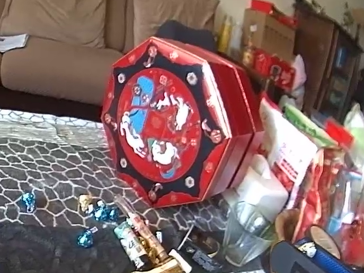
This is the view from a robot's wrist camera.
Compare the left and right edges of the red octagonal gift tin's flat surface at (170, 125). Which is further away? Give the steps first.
Normal (right, down, forward): [-0.55, 0.09, -0.83]
Result: Left.
